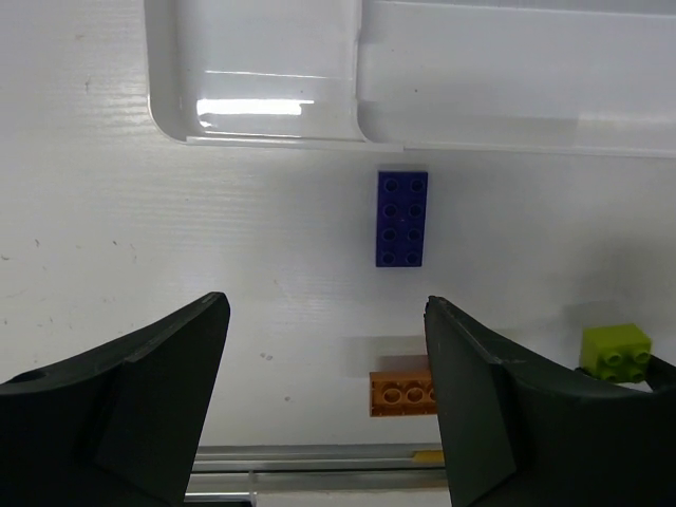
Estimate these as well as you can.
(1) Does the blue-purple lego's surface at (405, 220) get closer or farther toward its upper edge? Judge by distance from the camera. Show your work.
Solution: Normal (right, down, forward): [0.04, 0.29, -0.96]
Result: closer
